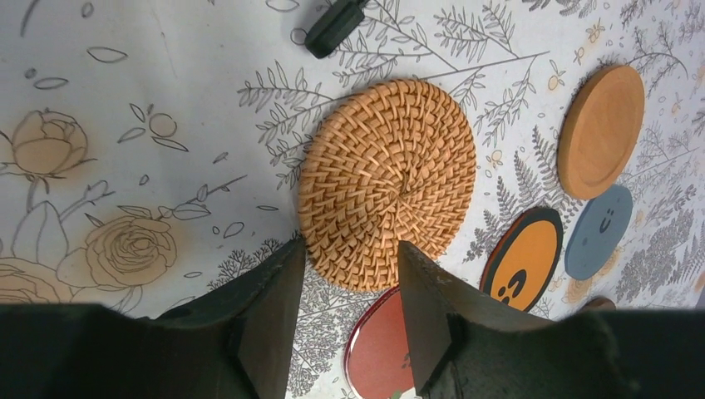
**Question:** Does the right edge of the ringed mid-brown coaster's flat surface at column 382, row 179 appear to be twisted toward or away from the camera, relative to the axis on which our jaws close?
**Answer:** away

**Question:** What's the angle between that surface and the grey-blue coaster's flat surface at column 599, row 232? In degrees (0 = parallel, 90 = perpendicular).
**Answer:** 2 degrees

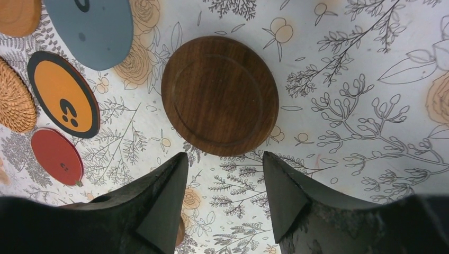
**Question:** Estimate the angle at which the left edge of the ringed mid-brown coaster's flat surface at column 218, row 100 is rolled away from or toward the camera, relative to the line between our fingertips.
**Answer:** 19 degrees away

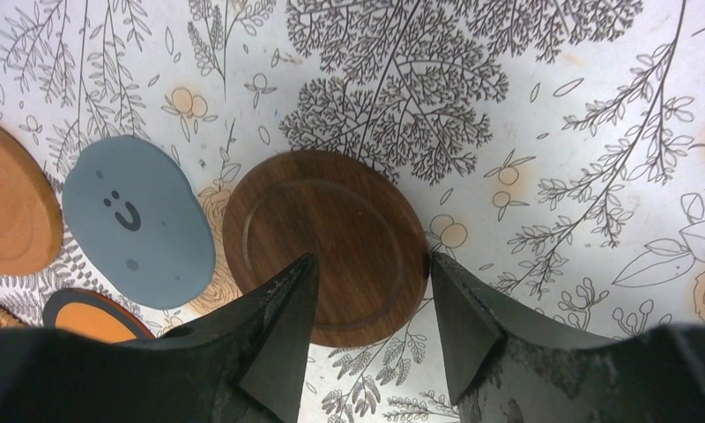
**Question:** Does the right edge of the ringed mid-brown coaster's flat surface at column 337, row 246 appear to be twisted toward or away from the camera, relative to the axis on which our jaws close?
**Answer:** toward

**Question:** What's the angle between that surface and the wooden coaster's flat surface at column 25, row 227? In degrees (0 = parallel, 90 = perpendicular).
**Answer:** 1 degree

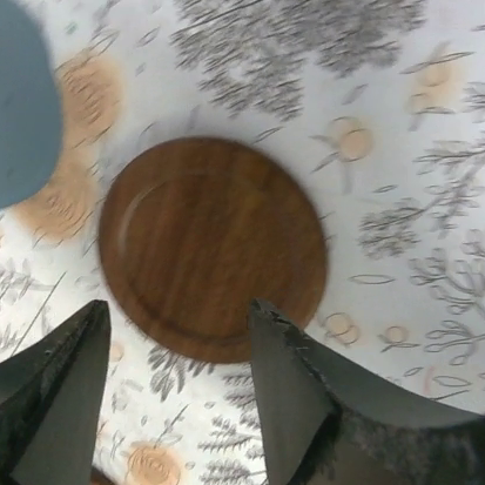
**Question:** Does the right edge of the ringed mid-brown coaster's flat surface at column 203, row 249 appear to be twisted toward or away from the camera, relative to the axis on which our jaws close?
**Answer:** toward

